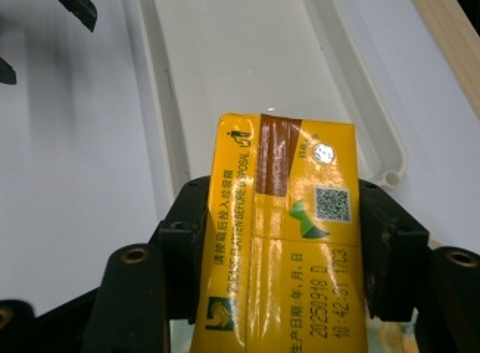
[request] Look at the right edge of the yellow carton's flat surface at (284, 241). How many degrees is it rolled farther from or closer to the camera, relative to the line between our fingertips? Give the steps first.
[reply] Normal (right, down, forward): [-0.01, -0.39, -0.92]
Line between the fingertips: [1.00, 0.01, -0.01]
Result: 0°
